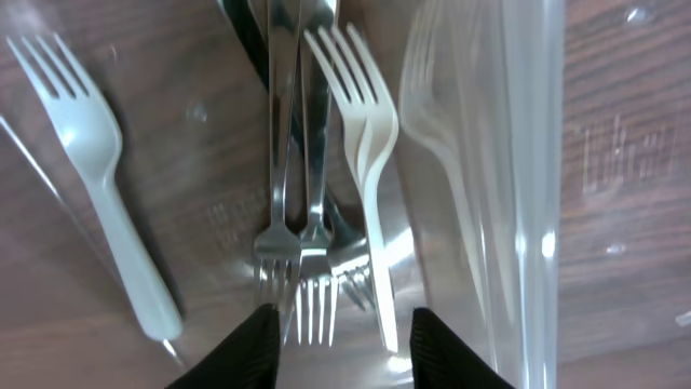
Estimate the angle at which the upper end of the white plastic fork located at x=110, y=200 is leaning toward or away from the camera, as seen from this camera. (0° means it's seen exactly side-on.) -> 24° toward
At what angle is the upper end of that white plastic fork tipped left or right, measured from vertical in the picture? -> 21° left
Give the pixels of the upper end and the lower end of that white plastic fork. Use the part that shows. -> x=47, y=35 and x=165, y=342
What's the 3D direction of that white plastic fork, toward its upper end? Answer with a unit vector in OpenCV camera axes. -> x=-0.04, y=-0.89, z=-0.45
